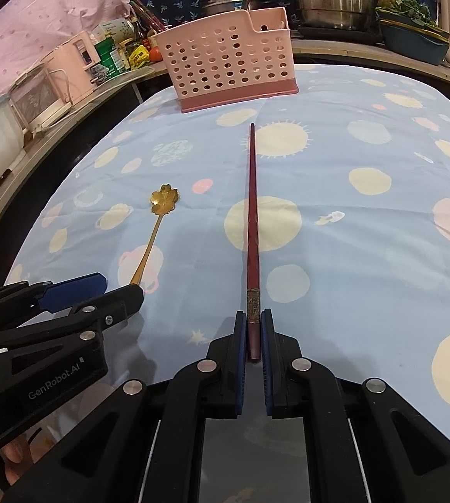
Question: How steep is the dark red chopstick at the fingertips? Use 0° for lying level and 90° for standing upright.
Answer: 2 degrees

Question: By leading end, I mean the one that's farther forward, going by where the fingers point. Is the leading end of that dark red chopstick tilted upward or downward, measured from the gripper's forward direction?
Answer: upward

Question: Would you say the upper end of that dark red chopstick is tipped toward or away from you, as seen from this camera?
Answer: away from me

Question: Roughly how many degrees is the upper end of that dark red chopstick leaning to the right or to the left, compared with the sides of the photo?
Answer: 0 degrees

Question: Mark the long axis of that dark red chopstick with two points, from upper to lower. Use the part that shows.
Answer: column 252, row 123 and column 253, row 362

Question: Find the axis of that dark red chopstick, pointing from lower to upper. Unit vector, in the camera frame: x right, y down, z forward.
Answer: (0.06, -0.82, 0.57)

